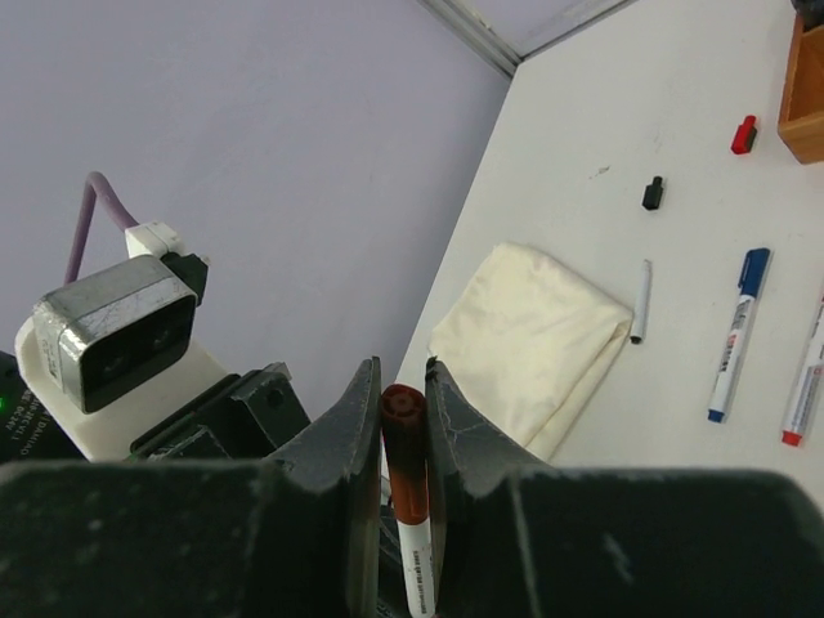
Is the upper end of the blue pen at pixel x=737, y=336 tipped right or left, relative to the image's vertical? Right
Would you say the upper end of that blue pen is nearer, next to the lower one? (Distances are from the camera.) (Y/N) N
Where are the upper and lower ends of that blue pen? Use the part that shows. x=759, y=248 and x=716, y=422
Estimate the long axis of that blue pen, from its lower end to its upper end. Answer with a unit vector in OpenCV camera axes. x=0.35, y=-0.92, z=0.18
